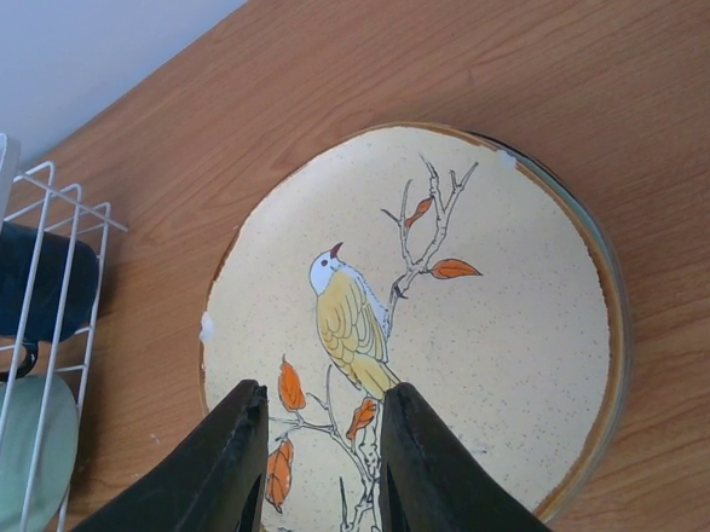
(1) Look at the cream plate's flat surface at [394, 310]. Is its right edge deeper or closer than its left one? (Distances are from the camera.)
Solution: Closer.
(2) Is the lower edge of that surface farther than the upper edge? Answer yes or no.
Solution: No.
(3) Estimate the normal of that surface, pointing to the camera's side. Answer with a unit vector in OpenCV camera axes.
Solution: x=-0.51, y=-0.25, z=-0.82
